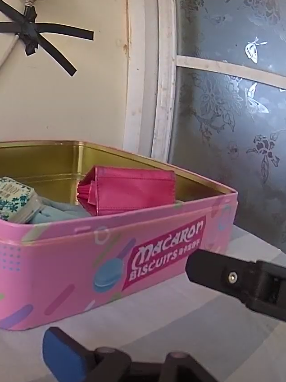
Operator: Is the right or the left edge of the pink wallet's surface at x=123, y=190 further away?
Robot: The right edge
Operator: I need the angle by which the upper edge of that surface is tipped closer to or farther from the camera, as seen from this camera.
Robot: Farther from the camera by 3 degrees
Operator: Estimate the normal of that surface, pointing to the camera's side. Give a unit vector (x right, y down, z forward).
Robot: [0.39, -0.05, -0.92]
